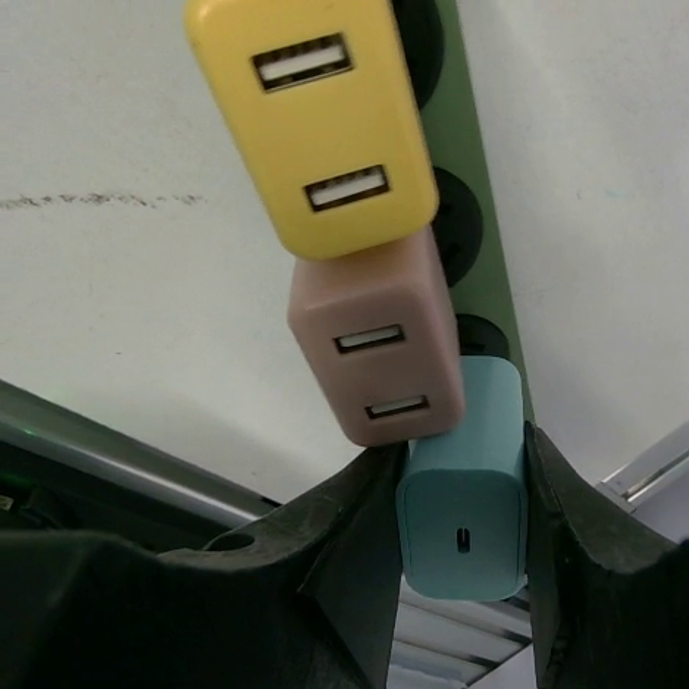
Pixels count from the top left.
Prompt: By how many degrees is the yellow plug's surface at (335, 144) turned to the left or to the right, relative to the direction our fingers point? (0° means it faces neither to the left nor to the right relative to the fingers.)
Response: 18° to the right

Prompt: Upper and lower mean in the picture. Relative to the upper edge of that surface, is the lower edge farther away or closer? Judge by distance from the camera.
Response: farther away

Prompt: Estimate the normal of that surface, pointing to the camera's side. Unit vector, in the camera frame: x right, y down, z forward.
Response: [0.13, 0.61, -0.78]

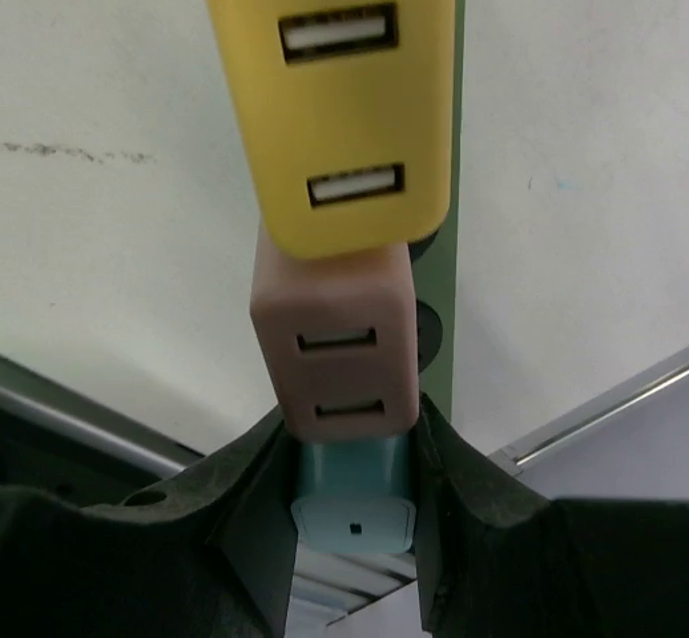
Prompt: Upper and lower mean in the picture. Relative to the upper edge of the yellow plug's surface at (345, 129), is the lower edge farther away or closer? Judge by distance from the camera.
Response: farther away

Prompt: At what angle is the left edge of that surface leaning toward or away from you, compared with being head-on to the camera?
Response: 7° toward me

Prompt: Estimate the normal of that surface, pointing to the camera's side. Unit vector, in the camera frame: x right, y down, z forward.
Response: [0.11, 0.71, -0.70]

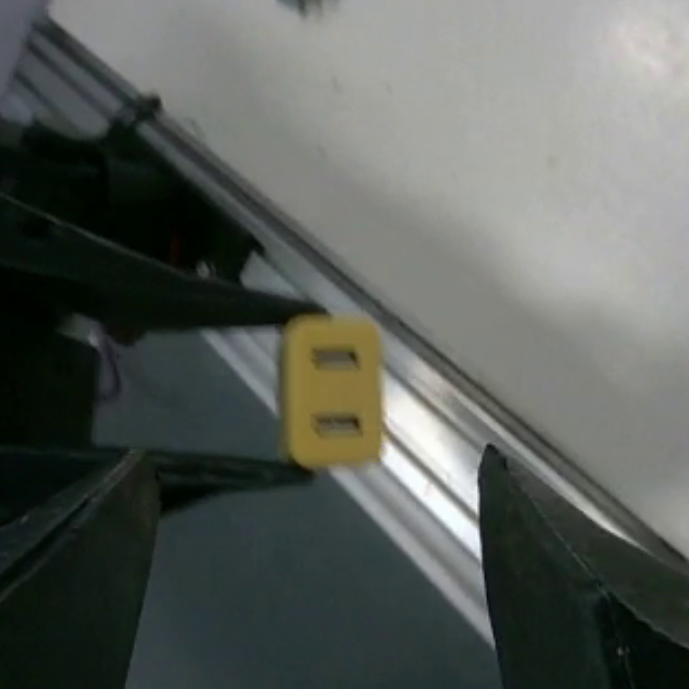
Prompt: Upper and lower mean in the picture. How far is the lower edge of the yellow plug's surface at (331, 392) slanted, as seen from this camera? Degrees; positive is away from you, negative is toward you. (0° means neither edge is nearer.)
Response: -5

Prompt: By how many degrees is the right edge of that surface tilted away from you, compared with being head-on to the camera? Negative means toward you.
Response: 6

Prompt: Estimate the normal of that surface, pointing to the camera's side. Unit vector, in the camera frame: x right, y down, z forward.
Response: [0.11, -0.15, -0.98]

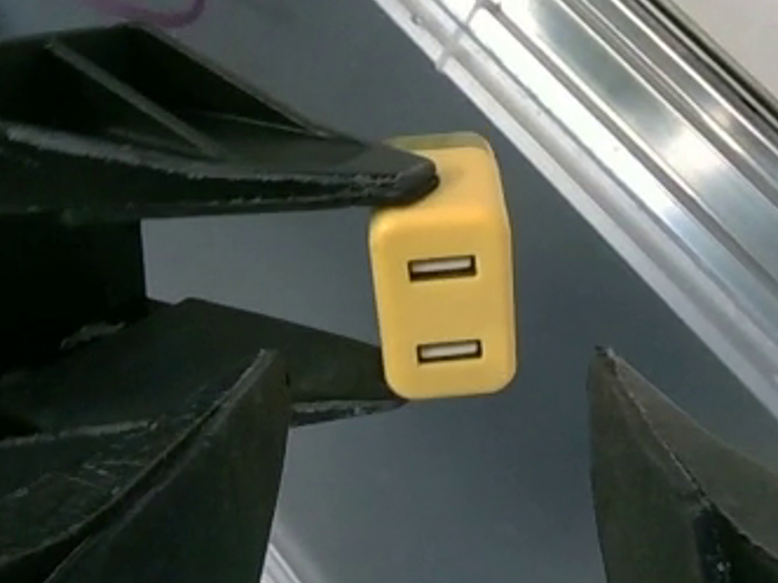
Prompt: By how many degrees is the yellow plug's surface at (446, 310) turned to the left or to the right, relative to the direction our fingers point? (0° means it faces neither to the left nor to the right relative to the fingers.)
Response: 4° to the right

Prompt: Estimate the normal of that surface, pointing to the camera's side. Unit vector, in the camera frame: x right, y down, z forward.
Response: [-0.03, 0.44, -0.90]

